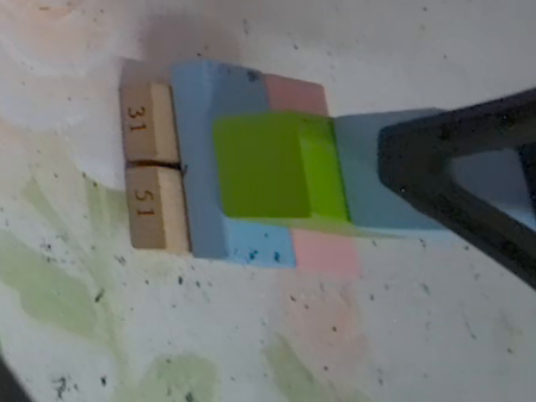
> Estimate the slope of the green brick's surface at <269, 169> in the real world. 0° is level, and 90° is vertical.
88 degrees
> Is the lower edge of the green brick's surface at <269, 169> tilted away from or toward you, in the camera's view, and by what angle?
toward me by 1 degree
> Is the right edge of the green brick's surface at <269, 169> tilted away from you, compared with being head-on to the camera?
no
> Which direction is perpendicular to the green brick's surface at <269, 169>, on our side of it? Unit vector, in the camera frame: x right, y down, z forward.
[-0.64, 0.01, -0.77]
